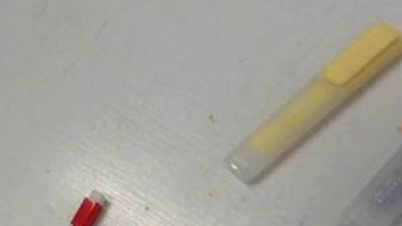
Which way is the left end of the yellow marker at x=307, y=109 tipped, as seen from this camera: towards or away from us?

Towards.

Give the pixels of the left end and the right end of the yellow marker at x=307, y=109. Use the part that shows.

x=234, y=174 and x=397, y=30

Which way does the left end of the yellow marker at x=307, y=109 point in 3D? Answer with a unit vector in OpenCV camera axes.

[-0.71, 0.69, -0.15]

